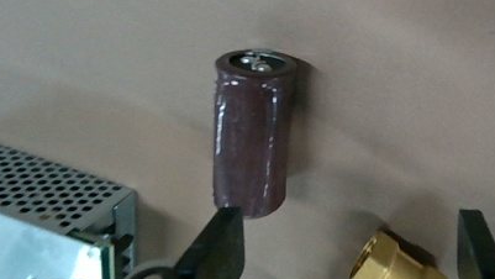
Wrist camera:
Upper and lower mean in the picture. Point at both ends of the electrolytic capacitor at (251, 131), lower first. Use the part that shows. (249, 217) and (253, 49)
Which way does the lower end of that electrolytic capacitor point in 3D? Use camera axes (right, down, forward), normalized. (0.00, 0.88, 0.47)
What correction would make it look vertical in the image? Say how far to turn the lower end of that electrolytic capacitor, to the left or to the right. Turn it to the right by 1°
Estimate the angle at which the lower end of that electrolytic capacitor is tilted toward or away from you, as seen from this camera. Away from me by 28°
